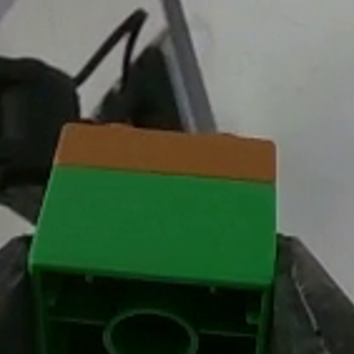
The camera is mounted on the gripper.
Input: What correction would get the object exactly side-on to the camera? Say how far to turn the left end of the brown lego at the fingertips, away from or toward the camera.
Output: Turn it toward the camera by 5°.
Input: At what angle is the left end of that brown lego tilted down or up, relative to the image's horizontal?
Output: Up by 5°.
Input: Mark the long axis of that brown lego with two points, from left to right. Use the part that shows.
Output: [57, 143] and [276, 161]
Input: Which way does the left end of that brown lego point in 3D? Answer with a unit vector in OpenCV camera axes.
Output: (-0.99, -0.09, 0.08)
